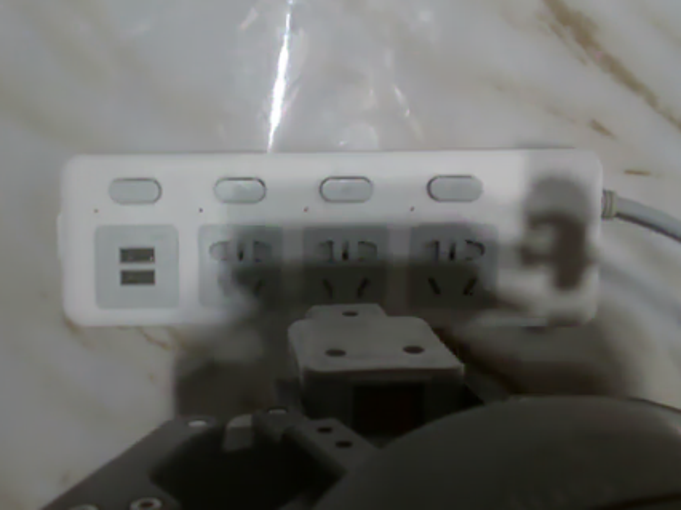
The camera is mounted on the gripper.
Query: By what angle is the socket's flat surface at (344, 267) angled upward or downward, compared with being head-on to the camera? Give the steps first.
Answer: Normal (right, down, forward): [0.10, 0.13, -0.99]
Result: down by 9°
